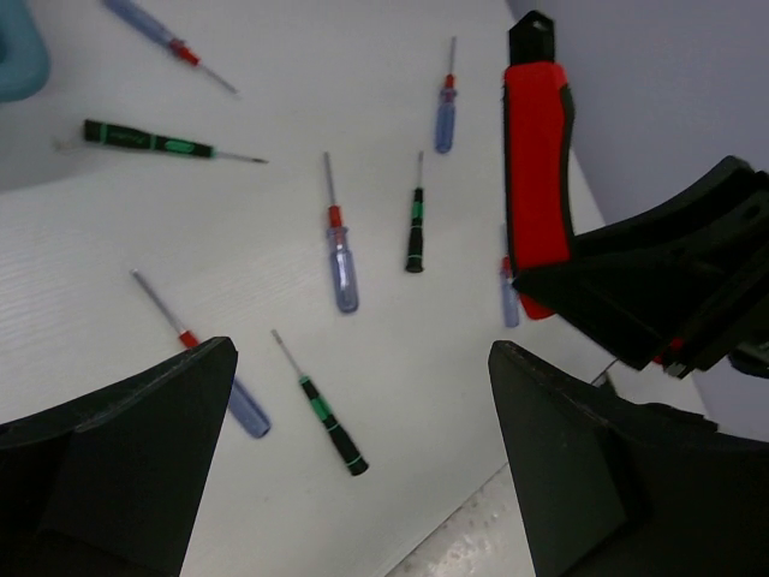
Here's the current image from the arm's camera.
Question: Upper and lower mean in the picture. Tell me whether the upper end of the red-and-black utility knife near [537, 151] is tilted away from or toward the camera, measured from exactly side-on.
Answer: Toward.

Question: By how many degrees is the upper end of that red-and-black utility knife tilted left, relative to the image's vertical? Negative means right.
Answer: 2

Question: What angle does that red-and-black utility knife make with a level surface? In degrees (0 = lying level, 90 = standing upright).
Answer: 28°.

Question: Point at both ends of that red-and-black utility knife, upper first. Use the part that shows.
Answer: [533, 11] and [541, 273]

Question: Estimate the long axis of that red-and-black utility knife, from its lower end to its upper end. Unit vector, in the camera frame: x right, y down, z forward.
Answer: [-0.19, -0.86, -0.48]

